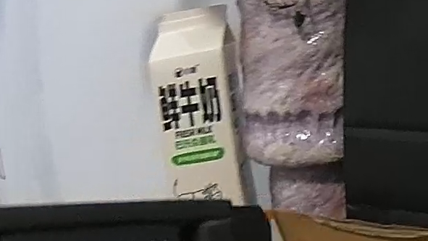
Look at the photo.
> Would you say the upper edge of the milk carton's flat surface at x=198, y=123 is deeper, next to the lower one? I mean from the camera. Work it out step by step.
Normal (right, down, forward): (-0.21, 0.18, -0.96)
Result: nope
